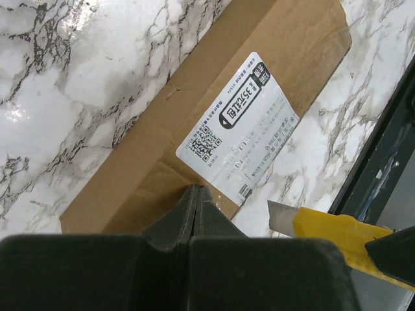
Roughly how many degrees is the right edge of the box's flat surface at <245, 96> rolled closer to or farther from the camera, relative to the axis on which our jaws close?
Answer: Farther by 30 deg
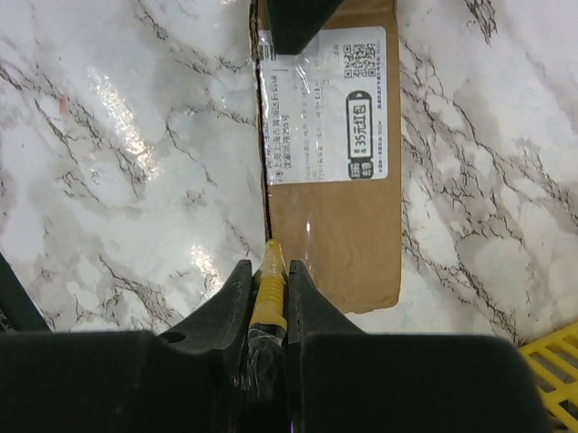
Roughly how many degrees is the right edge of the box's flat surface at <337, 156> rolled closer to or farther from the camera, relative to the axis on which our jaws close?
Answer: Farther by 2 deg
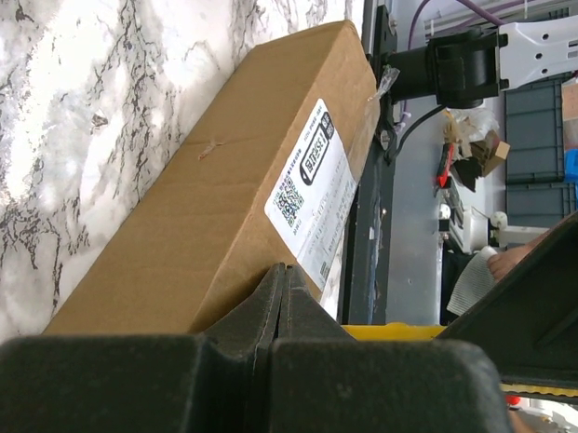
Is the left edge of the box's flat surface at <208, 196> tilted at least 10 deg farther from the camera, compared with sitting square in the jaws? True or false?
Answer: True
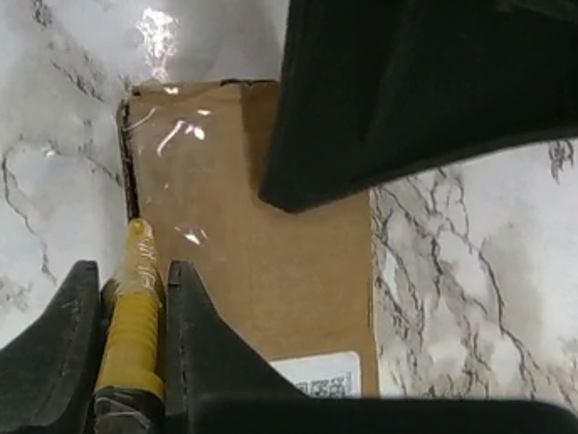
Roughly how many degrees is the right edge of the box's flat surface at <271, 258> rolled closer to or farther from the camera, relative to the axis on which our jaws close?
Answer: Farther by 6 deg
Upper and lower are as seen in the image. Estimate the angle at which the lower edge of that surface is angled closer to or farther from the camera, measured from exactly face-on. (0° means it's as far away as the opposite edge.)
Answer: Farther by 7 deg
